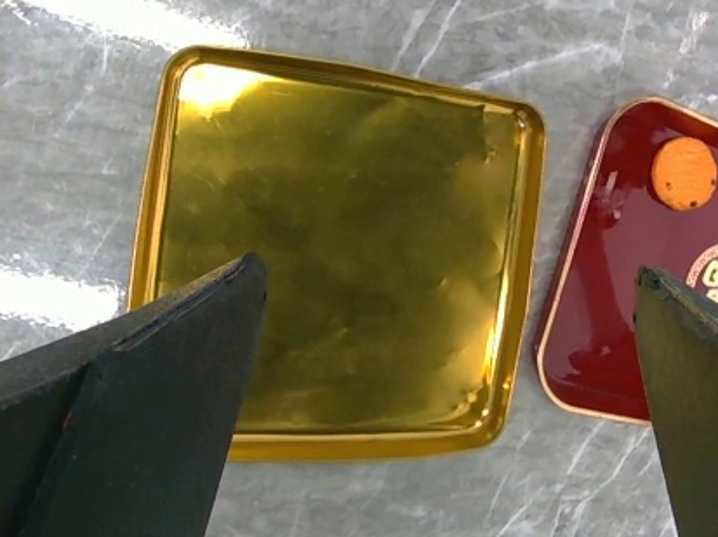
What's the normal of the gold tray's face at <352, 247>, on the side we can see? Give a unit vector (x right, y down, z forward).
(0.21, 0.18, -0.96)
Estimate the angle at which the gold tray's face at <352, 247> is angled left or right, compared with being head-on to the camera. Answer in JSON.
{"direction": "right", "degrees": 12}
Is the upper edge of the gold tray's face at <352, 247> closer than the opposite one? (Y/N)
Y
